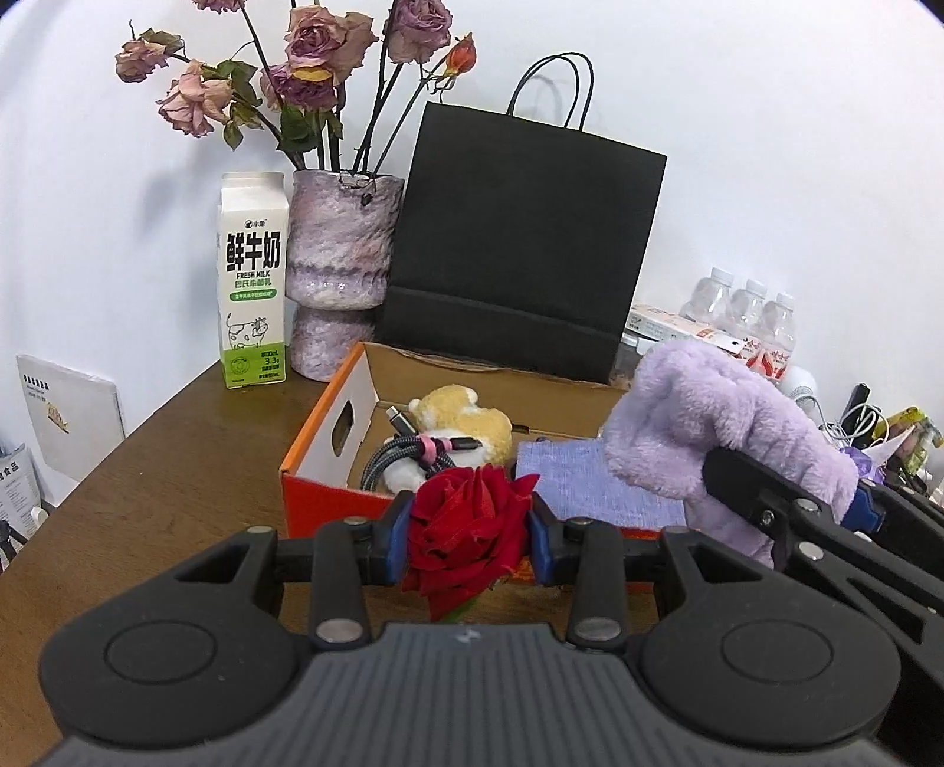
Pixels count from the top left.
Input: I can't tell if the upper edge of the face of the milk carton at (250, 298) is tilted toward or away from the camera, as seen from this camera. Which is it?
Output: toward
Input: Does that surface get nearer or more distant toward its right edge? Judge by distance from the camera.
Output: more distant
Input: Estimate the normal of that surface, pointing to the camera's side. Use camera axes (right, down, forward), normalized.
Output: (0.56, 0.43, -0.71)
